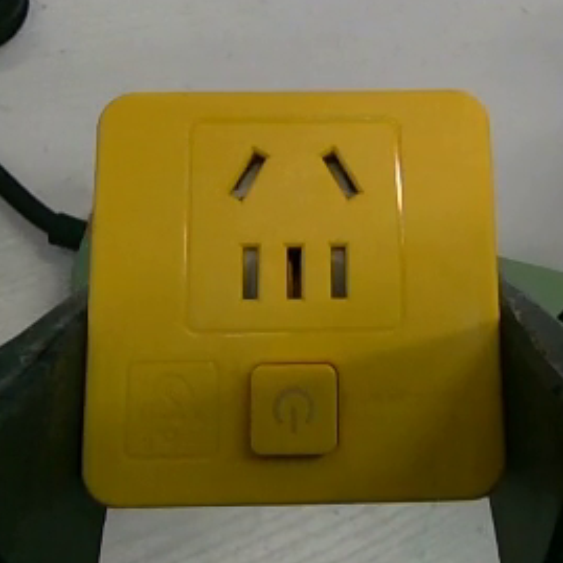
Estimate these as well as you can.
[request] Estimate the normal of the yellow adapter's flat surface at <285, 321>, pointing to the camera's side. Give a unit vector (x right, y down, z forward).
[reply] (-0.03, -0.04, -1.00)
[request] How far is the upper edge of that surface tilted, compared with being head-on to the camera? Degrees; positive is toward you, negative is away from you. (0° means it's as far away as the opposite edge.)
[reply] 0
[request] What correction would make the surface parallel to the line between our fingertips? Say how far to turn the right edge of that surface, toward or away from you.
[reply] Turn it toward me by 2°
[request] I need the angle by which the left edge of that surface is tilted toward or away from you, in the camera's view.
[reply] Away by 1°
